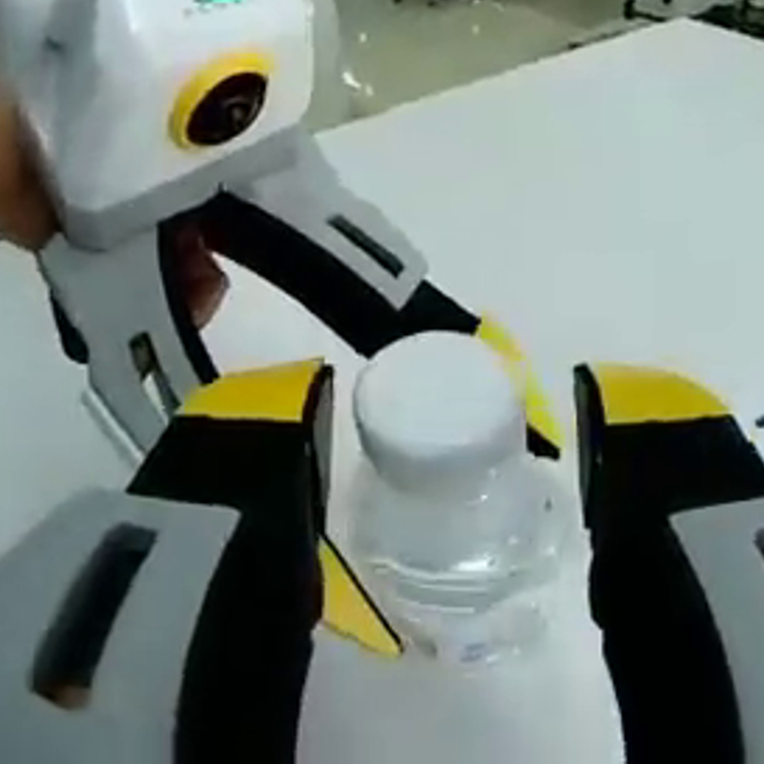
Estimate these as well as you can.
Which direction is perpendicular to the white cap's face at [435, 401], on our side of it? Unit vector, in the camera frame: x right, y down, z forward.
(-0.05, -0.49, -0.87)

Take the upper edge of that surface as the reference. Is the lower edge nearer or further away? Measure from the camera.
Nearer

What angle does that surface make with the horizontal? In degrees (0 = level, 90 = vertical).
10°

